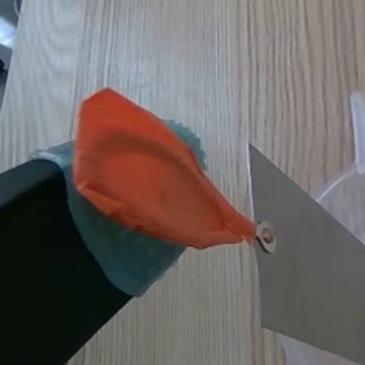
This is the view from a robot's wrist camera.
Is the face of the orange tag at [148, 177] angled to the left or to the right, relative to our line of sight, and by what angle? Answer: to the right by 31°
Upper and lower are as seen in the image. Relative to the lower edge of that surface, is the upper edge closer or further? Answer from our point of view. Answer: further
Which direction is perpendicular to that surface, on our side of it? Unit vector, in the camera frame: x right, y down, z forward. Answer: [0.54, -0.21, -0.82]
